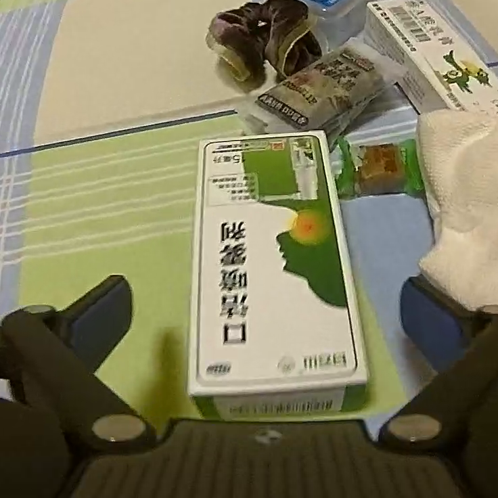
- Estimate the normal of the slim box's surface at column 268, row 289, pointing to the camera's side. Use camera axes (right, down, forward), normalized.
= [-0.06, -0.56, -0.83]
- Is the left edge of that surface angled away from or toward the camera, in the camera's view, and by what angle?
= 2 deg away.
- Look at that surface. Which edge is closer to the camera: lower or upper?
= Lower.
